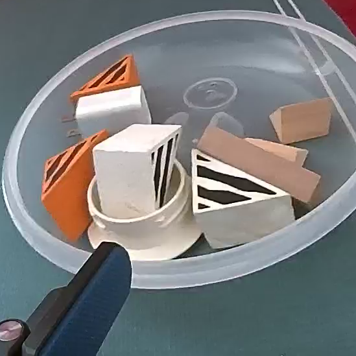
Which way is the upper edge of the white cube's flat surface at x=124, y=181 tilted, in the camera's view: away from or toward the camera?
Toward the camera
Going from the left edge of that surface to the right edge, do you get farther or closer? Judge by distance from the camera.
Closer
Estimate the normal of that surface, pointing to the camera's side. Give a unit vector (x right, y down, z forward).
[-0.35, 0.34, -0.88]
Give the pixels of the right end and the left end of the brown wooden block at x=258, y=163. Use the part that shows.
x=316, y=191 and x=201, y=135
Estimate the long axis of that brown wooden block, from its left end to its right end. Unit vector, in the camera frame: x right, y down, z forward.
[0.78, 0.43, -0.46]
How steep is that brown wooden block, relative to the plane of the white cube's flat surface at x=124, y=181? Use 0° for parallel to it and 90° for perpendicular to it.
16 degrees
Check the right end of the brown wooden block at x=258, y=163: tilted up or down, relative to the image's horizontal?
Down
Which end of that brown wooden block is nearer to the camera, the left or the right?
The right end
